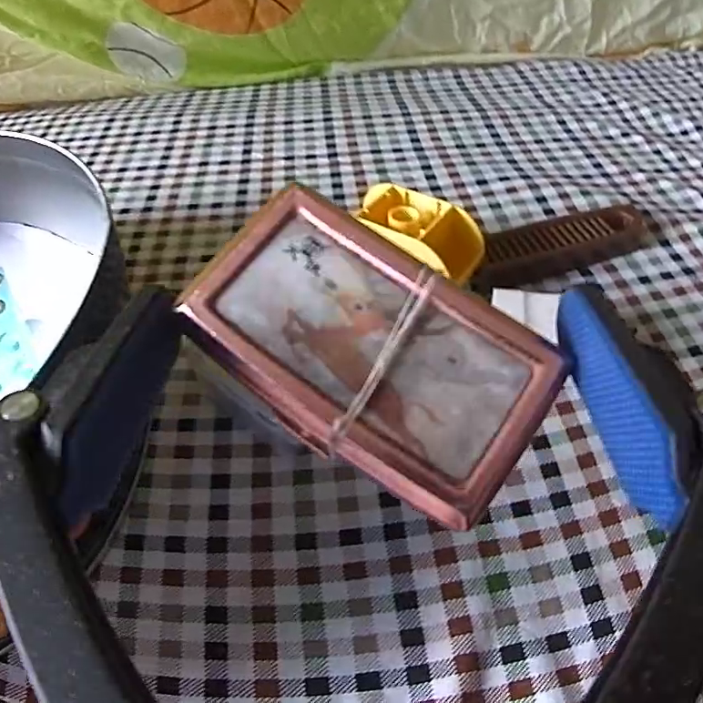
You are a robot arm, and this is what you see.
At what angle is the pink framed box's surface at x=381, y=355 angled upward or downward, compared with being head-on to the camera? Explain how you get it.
Normal (right, down, forward): x=0.05, y=-0.25, z=-0.97
Result: upward by 14 degrees
